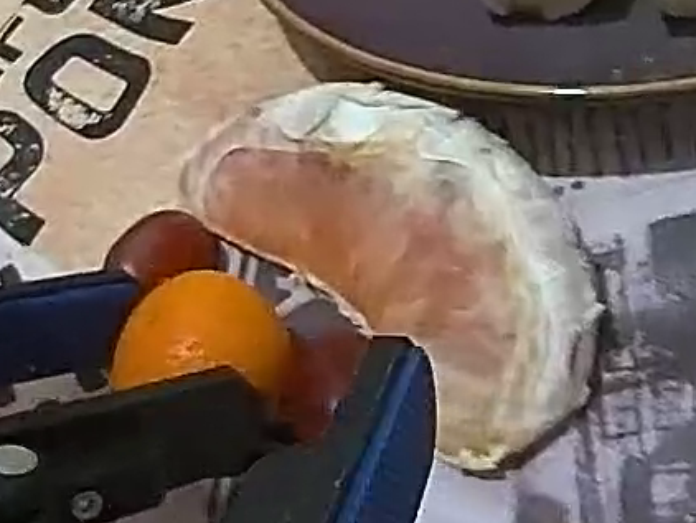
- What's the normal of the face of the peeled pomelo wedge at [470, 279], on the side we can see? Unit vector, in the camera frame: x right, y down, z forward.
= x=-0.60, y=-0.22, z=-0.77
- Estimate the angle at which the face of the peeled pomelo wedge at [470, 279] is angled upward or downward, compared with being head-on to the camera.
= 13 degrees upward.
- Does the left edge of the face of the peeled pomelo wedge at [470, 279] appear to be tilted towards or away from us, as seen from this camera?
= Away from us.
